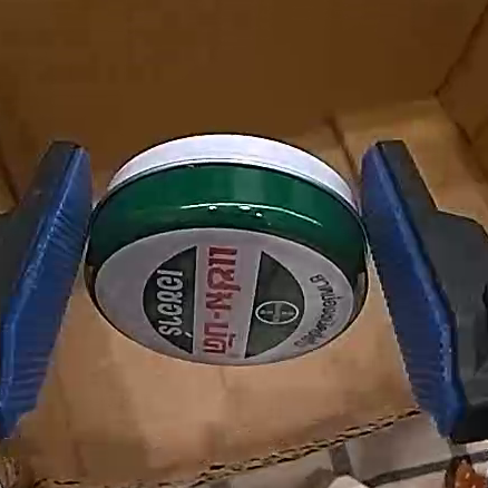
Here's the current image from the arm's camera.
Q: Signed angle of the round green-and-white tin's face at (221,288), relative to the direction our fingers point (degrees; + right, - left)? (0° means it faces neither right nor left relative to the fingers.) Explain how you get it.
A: Normal (right, down, forward): [-0.02, 0.76, -0.66]
Fingers: [-0.04, -0.60, 0.80]
Result: -3
